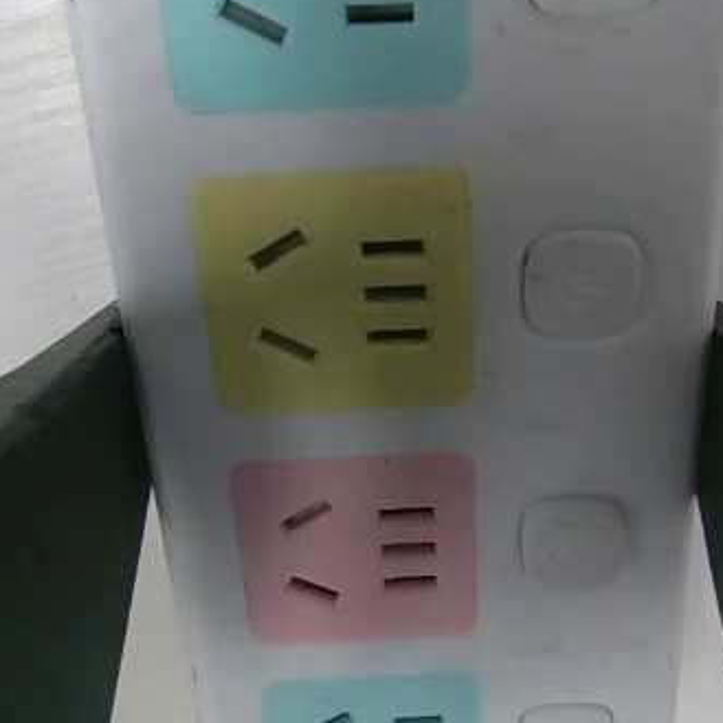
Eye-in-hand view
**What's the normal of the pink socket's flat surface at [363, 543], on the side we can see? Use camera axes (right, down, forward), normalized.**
[-0.05, 0.50, -0.87]

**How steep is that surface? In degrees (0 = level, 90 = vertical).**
2°

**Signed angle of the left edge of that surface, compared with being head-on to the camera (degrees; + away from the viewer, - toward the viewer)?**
3

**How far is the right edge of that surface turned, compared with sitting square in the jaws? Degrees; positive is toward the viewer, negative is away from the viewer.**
-2

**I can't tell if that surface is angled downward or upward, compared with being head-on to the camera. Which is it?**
Down

